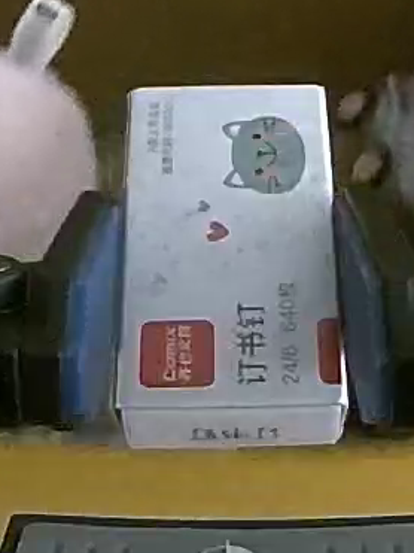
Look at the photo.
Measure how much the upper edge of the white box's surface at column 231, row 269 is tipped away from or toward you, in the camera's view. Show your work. Normal (right, down, forward): [-0.01, -0.57, -0.82]
Result: away by 35°
